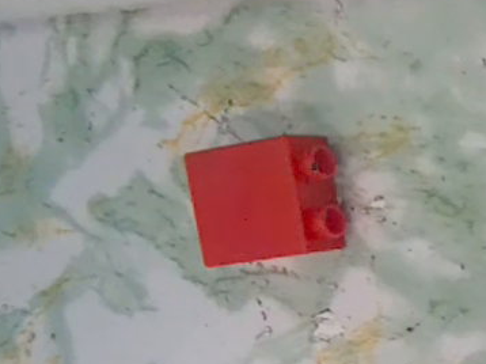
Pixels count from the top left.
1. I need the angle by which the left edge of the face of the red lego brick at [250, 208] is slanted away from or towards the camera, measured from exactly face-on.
47 degrees away.
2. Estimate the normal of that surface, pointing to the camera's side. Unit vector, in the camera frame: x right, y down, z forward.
[-0.73, 0.03, -0.68]
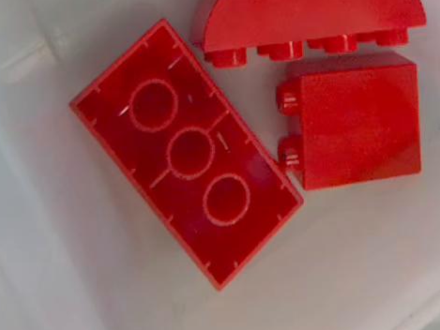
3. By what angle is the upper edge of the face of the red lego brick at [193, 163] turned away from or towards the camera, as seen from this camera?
19 degrees towards.
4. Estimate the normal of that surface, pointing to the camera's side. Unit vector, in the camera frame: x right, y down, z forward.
[0.19, 0.32, -0.93]
